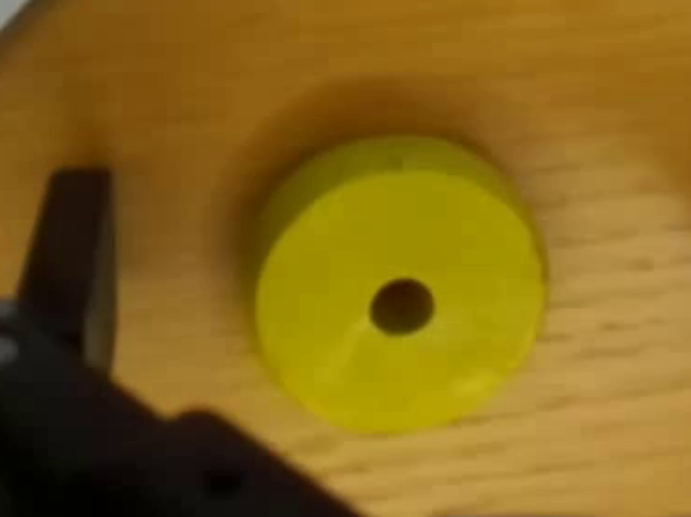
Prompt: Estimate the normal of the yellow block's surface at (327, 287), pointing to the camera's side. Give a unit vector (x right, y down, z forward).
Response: x=0.16, y=0.46, z=-0.87

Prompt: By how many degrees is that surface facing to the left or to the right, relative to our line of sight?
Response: right by 10°

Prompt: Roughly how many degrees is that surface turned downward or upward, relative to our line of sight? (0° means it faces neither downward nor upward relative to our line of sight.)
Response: down by 29°

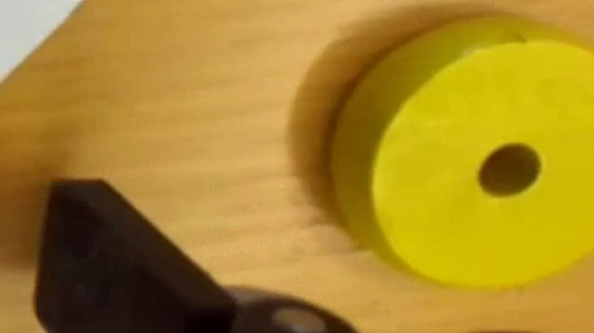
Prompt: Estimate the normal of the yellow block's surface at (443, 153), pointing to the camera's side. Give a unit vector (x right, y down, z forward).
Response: x=0.45, y=0.34, z=-0.82

